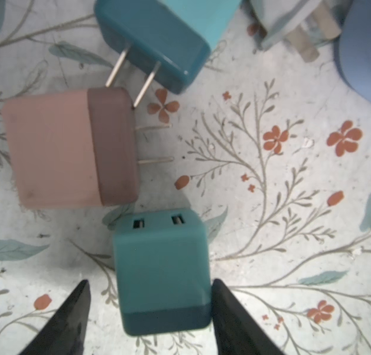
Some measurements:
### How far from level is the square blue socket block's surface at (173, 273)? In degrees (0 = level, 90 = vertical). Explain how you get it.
Normal (right, down, forward): (0.21, 0.05, -0.98)
Up: (0.20, 0.20, -0.96)
Result: 9 degrees

